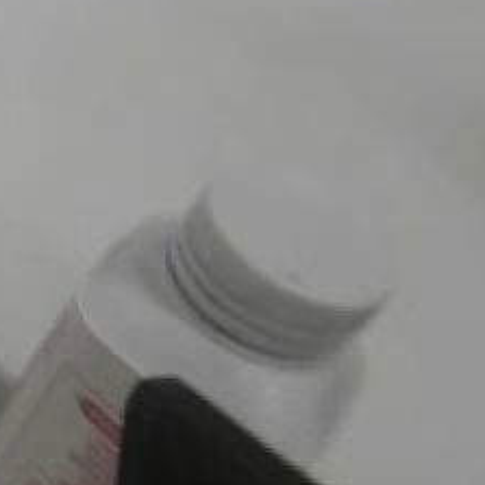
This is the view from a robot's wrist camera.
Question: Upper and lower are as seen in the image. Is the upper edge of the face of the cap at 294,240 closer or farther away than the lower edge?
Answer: farther away

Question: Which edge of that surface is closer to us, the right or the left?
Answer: left

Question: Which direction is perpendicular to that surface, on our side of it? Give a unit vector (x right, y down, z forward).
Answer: x=0.45, y=-0.65, z=-0.61

